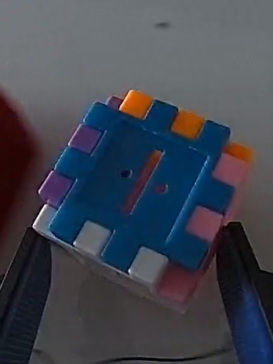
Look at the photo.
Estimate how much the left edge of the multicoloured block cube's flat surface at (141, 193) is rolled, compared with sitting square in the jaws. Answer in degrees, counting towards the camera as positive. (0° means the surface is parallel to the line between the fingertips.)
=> -6
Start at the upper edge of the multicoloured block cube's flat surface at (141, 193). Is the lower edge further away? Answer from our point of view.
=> no
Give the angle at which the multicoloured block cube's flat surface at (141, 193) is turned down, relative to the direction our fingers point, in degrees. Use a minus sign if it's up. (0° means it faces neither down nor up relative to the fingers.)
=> -43
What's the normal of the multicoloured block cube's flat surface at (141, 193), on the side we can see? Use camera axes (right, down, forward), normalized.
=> [-0.09, -0.35, -0.93]
